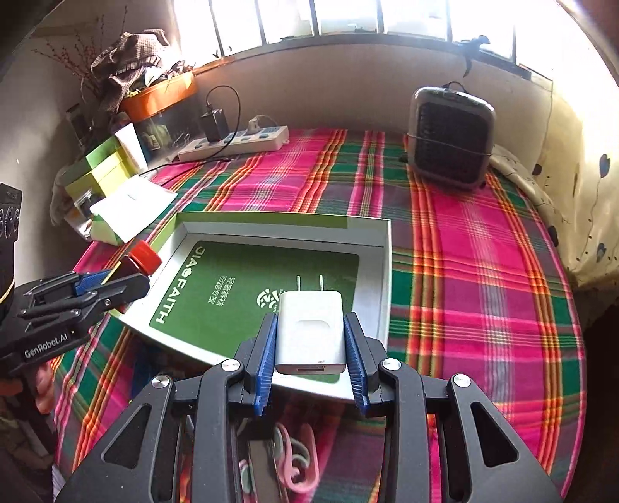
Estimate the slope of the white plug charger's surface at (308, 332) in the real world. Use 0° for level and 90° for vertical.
5°
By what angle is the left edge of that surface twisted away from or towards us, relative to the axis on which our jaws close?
Away by 2°
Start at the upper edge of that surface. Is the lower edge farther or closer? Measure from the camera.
Closer
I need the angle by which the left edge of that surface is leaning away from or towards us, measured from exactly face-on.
Away by 2°
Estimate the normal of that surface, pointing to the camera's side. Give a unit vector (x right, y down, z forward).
[-0.03, -0.65, -0.76]
